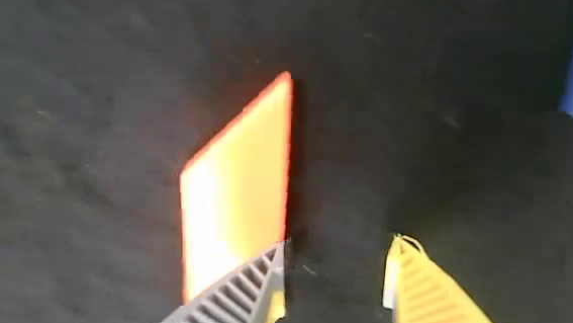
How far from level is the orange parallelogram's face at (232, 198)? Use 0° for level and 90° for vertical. 0°
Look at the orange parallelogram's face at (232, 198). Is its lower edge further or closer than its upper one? further
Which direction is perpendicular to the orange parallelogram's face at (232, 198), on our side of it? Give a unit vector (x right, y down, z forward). x=0.00, y=0.41, z=-0.91
